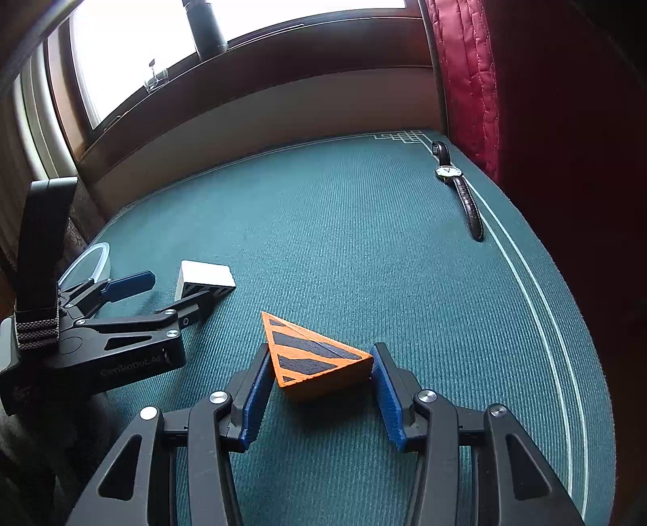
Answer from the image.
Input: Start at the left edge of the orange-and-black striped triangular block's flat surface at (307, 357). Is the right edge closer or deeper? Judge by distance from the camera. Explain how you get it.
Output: Normal (right, down, forward): x=-0.11, y=-0.72, z=-0.69
Result: Closer
